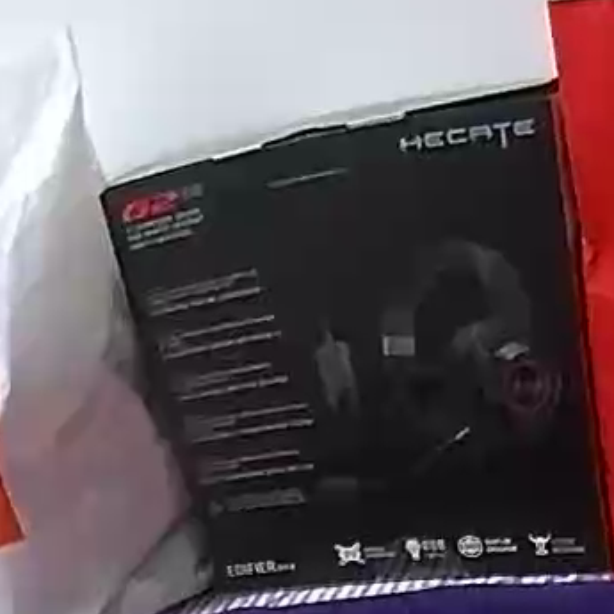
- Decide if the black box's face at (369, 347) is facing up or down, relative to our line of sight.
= down
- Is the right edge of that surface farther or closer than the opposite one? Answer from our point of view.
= closer
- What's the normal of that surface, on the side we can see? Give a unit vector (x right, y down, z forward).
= x=-0.38, y=0.28, z=-0.88
